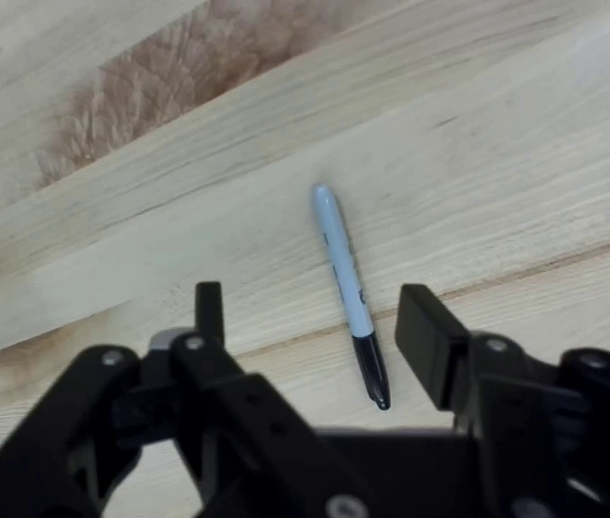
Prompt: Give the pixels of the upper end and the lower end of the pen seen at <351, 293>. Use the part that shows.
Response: <320, 183> and <384, 410>

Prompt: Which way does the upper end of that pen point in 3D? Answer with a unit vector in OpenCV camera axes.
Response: [-0.28, -0.91, -0.31]

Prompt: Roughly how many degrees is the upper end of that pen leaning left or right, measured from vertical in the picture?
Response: 16° left

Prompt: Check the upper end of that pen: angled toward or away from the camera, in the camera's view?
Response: toward the camera

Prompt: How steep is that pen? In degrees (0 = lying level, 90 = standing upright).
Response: 2°

